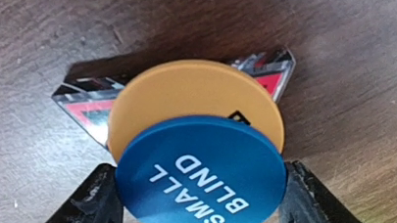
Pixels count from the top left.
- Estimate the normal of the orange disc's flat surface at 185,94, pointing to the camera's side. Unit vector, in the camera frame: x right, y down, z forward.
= [-0.05, 0.36, -0.93]
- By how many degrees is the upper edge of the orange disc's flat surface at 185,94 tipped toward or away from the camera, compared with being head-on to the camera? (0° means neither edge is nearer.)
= 18 degrees toward
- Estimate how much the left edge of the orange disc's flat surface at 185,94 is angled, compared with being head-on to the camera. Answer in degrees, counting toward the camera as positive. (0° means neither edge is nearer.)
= -5
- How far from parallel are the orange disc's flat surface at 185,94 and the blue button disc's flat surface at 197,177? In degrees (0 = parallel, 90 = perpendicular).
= 8 degrees
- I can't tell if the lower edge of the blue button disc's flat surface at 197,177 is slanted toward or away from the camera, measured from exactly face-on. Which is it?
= away
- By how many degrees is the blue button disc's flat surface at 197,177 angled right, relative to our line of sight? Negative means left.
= -1
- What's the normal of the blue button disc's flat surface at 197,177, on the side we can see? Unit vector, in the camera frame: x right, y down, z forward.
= [-0.02, 0.48, -0.87]
